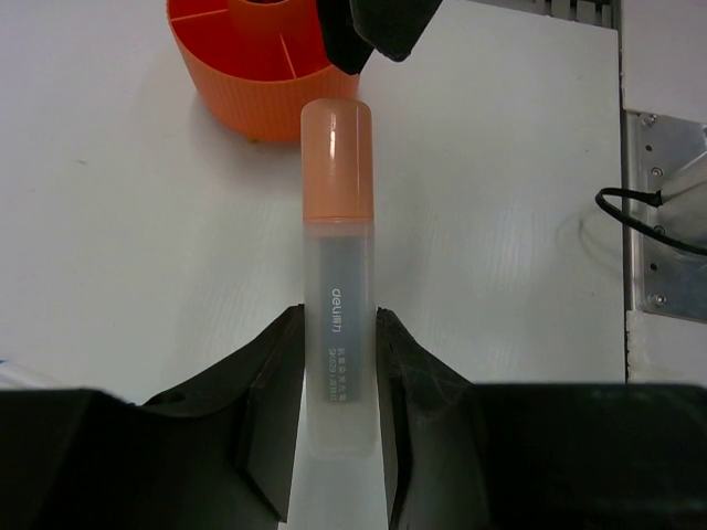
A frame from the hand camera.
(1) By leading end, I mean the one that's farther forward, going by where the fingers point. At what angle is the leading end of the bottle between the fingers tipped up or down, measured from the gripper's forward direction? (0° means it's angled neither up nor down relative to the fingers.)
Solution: 38° up
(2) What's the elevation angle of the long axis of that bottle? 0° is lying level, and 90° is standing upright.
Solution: 15°
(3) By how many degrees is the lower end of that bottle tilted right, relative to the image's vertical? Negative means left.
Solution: 1
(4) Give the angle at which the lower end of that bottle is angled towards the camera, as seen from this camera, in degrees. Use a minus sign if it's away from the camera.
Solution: 1
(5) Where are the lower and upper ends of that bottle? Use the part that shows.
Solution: (344,457) and (335,99)
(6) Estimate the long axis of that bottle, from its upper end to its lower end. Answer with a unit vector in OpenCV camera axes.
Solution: (0.03, 1.00, -0.04)
